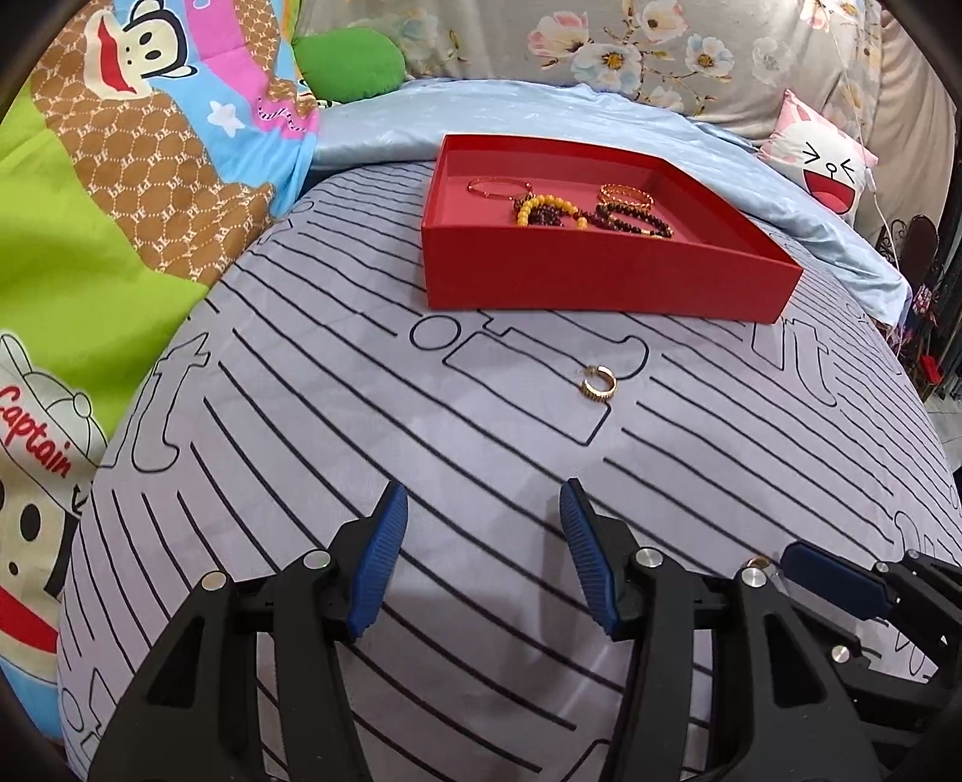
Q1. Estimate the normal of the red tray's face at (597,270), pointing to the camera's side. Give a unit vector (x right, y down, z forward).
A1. x=0.04, y=0.79, z=-0.61

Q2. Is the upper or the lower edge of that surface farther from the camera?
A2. the lower edge

